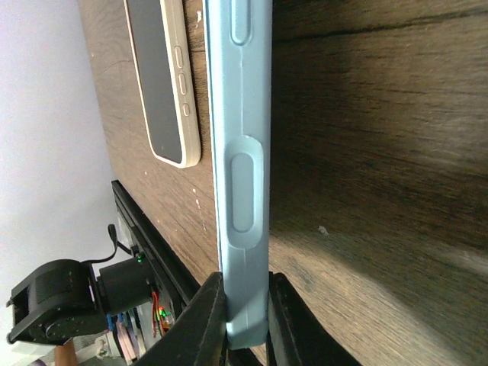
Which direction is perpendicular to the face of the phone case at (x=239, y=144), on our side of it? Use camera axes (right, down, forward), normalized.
x=0.00, y=0.29, z=-0.96
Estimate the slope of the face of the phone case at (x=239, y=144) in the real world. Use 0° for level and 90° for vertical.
58°
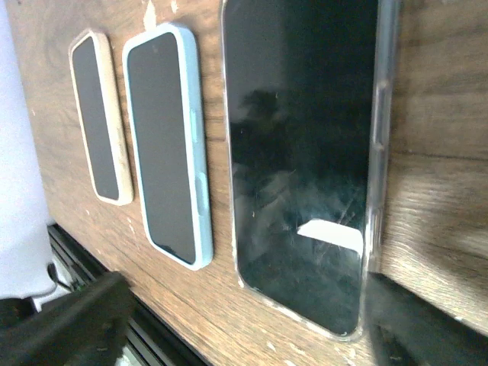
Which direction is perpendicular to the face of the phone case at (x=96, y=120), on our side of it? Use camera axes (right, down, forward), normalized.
x=-0.70, y=0.20, z=-0.68
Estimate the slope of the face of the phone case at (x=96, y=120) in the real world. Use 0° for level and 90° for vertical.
1°
